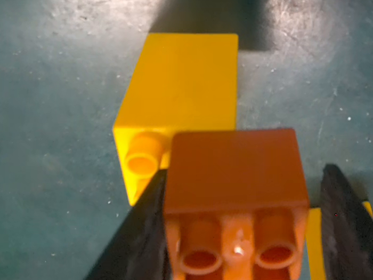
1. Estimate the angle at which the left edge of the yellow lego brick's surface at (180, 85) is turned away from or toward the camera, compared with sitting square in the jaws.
Toward the camera by 3 degrees
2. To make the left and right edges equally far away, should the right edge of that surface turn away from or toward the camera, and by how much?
Turn it away from the camera by 3 degrees
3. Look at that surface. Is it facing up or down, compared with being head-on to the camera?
Up
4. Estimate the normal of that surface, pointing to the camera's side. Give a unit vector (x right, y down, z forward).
[-0.03, -0.60, -0.80]
